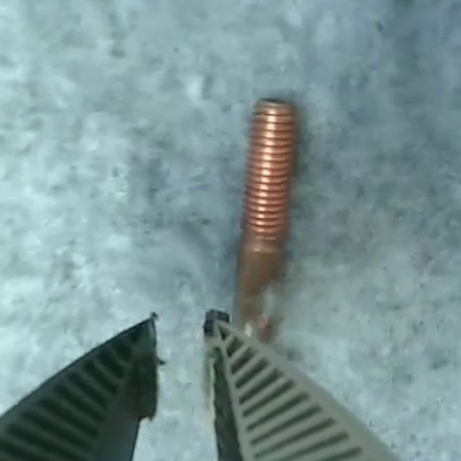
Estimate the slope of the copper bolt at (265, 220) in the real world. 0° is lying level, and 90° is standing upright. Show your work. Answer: Ends: lower (253, 339); upper (277, 100)
Axis, upper to lower (right, down, forward): (-0.06, 0.90, 0.44)
Up: (0.20, 0.44, -0.87)
Result: 0 deg.
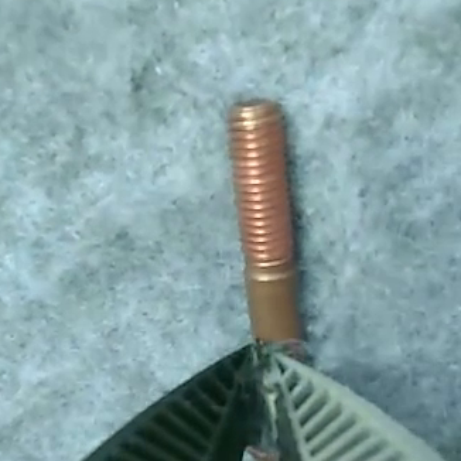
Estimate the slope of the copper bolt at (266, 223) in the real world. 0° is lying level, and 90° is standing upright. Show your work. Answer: Ends: upper (253, 100); lower (278, 342)
Axis, lower to upper (right, down, forward): (-0.12, -0.91, -0.40)
Up: (-0.15, 0.44, -0.89)
Result: 1 deg.
